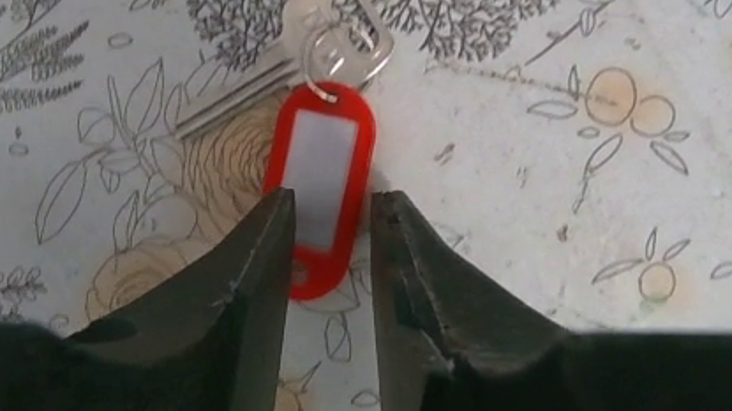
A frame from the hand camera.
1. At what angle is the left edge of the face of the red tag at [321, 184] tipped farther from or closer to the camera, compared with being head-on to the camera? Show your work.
Normal (right, down, forward): x=-0.07, y=0.13, z=-0.99
Result: 7 degrees farther
